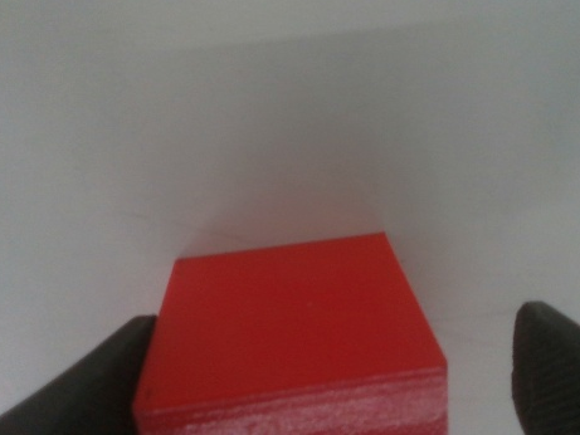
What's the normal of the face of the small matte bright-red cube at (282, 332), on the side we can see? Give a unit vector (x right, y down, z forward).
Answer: [-0.11, -0.91, -0.41]
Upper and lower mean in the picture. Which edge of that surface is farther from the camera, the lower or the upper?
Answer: the upper edge
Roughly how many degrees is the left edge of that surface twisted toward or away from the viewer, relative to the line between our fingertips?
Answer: 2° away from the viewer
